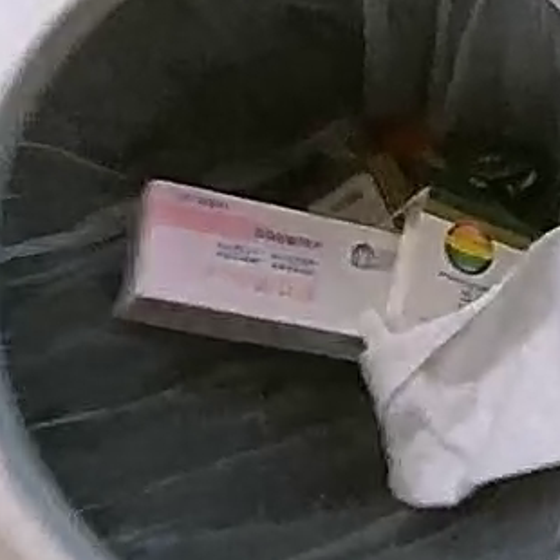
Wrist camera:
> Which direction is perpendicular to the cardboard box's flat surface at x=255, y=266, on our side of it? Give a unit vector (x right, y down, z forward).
x=0.27, y=-0.30, z=-0.92
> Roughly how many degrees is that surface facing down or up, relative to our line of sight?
19° up.
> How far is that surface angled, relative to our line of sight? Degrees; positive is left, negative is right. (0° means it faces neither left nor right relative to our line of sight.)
-15
